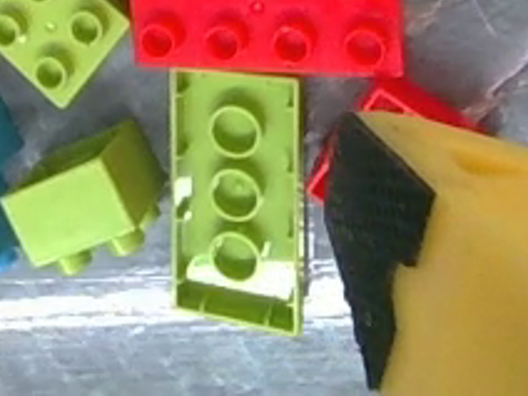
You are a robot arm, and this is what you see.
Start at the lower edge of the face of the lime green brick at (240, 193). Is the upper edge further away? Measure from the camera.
no
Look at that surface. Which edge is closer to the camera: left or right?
right
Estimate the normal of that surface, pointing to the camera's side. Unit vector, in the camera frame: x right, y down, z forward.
(-0.25, 0.37, -0.90)
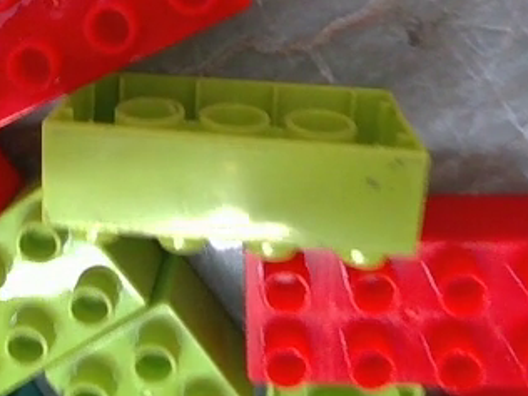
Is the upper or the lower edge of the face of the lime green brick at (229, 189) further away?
lower
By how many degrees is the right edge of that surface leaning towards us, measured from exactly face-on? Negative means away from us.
3
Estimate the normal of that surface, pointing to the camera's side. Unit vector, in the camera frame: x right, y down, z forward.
(0.00, 0.44, -0.90)
